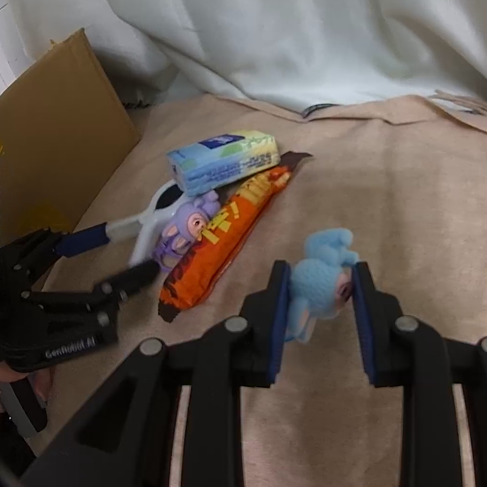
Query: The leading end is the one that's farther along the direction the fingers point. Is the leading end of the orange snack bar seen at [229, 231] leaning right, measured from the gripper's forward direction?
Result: yes
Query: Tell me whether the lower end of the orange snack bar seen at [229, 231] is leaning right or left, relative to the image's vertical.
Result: left
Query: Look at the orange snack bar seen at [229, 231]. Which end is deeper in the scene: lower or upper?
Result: upper
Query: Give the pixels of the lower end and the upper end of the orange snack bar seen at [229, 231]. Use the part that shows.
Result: [162, 317] and [302, 147]
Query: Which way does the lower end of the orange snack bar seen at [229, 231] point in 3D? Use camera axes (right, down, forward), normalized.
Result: (-0.60, 0.75, -0.28)
